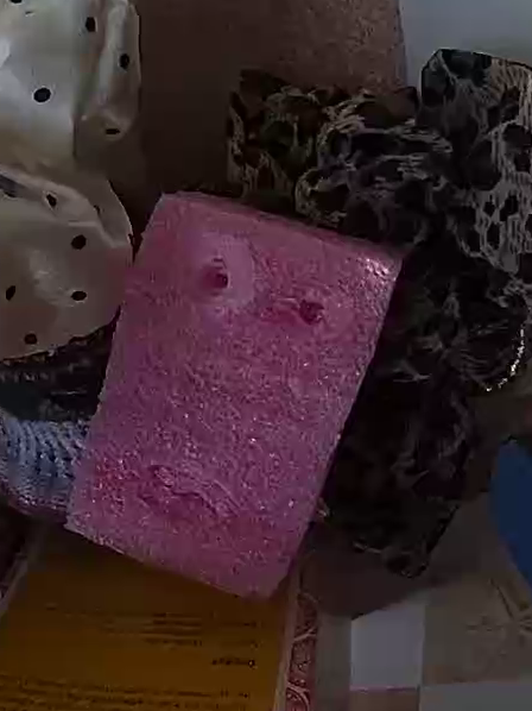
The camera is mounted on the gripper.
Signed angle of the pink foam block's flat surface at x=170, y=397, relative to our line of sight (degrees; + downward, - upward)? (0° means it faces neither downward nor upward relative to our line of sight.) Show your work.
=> Normal (right, down, forward): x=-0.18, y=0.27, z=-0.95
Result: 19
